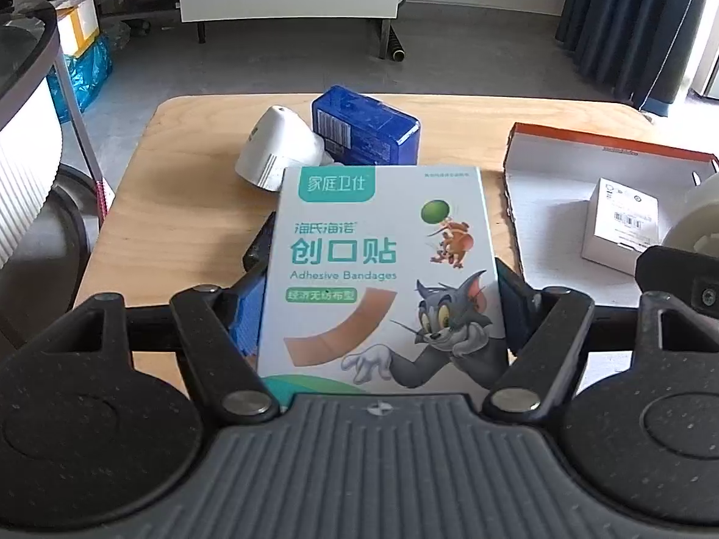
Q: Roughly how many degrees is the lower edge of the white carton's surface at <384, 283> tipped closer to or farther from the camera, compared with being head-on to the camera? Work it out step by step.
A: Normal (right, down, forward): x=-0.05, y=-0.46, z=-0.89
Result: 25 degrees closer
